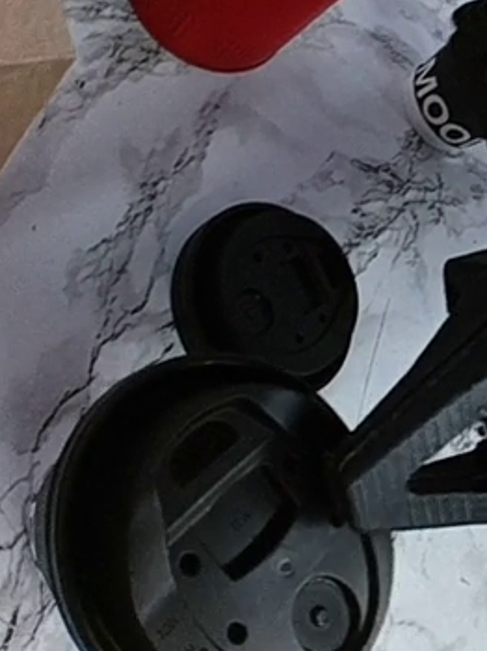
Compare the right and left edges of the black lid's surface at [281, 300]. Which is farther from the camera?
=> Right
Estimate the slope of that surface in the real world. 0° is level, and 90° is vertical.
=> 1 degree
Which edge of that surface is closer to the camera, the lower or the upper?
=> Lower
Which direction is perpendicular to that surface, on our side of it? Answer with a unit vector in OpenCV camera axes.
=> x=0.48, y=-0.22, z=-0.85
